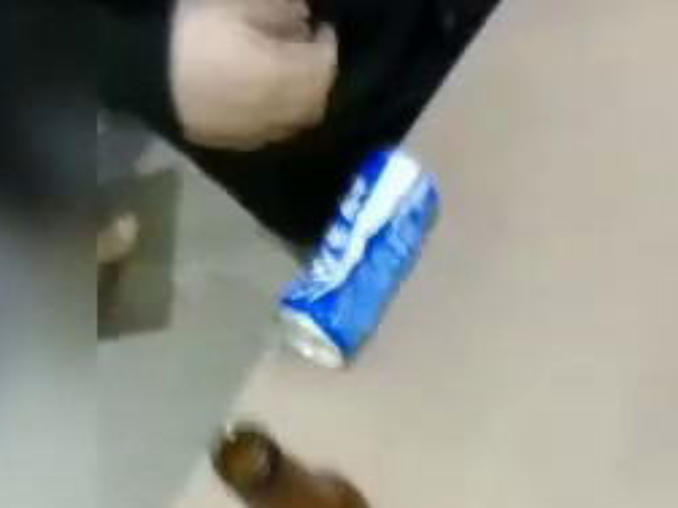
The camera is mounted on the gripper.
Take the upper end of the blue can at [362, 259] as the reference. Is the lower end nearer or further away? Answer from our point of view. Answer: Nearer.
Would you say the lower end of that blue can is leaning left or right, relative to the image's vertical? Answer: Left.
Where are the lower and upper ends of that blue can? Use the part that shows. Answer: [307, 358] and [419, 160]
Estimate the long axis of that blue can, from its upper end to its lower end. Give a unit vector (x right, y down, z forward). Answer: [-0.46, 0.81, -0.36]
